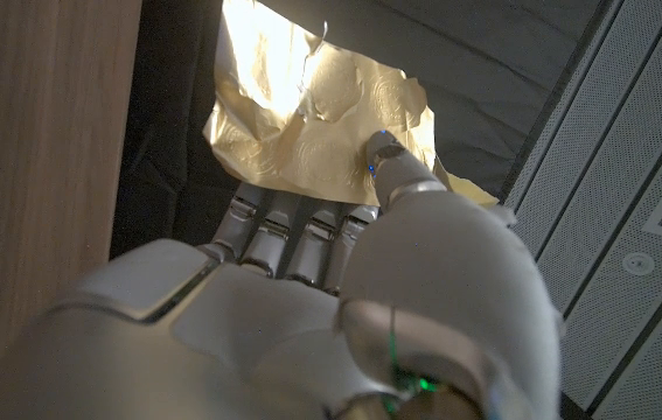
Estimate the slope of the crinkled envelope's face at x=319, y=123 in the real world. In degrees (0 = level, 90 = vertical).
82 deg

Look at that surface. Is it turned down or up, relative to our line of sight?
Up

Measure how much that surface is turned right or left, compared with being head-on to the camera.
12 deg right

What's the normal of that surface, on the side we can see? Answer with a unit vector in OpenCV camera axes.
x=0.24, y=-0.17, z=-0.96

